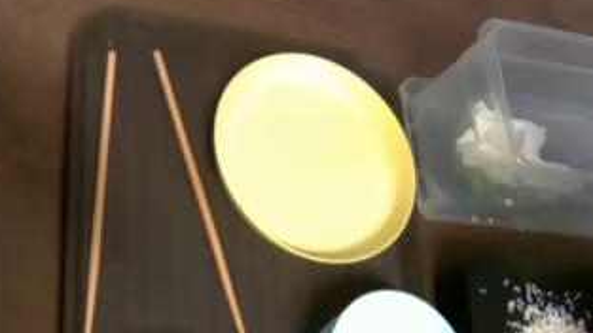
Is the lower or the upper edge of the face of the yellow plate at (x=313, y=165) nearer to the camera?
the lower edge

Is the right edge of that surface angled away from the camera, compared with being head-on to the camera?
yes

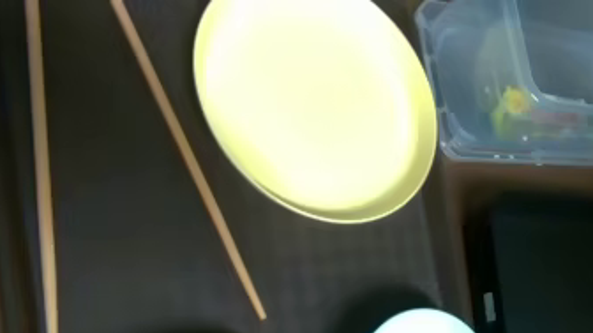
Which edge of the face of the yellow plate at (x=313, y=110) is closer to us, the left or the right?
the left edge

